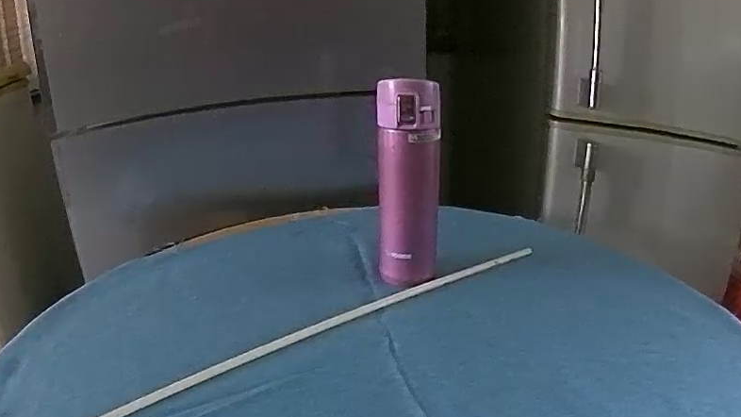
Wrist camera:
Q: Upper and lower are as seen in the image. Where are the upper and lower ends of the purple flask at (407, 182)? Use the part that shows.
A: (407, 79) and (406, 286)
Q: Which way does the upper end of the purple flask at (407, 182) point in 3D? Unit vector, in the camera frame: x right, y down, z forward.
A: (-0.02, -0.92, -0.38)
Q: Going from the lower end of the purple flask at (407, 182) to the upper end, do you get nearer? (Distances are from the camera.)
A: yes
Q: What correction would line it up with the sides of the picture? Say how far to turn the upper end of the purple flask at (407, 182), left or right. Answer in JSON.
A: {"turn": "none", "degrees": 0}
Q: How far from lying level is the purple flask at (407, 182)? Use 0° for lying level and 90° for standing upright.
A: 87°
